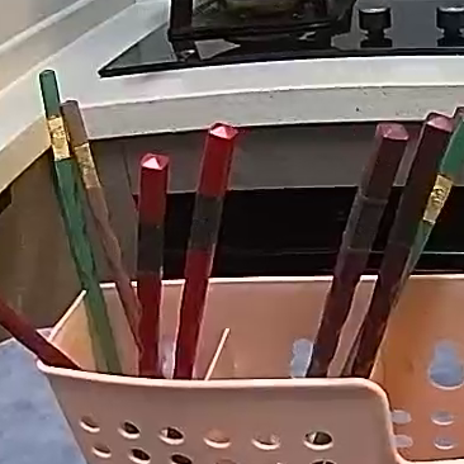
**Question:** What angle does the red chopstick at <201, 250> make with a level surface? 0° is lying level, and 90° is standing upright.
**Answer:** 68°

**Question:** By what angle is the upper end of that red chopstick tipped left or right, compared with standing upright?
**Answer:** 18° right

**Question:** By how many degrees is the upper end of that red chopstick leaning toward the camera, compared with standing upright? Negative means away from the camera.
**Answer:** 14

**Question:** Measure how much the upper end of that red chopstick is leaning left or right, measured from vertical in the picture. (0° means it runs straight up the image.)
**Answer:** 9° right

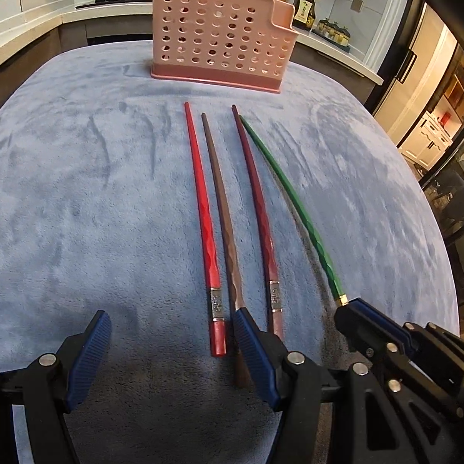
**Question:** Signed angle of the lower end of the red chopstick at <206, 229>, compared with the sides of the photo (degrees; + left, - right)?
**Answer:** -7

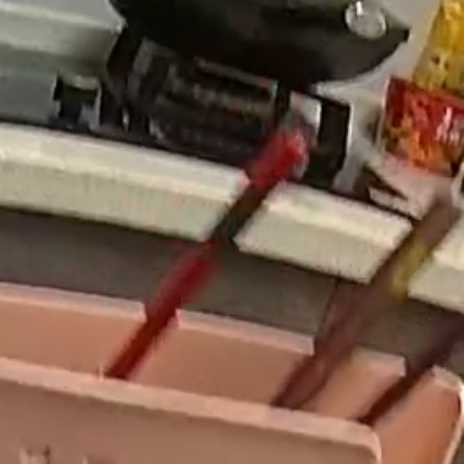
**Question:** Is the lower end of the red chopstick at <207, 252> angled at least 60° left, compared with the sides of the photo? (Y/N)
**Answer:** N

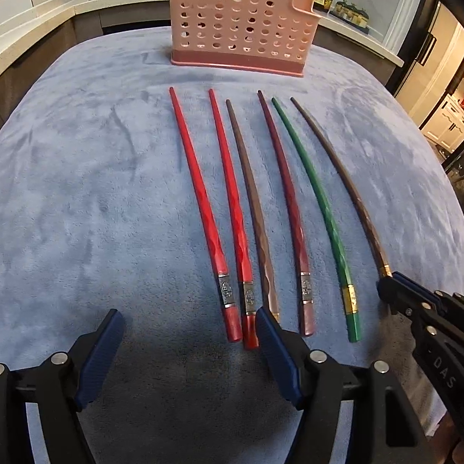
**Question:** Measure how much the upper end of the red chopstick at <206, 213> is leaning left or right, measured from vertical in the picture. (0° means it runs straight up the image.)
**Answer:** 14° left

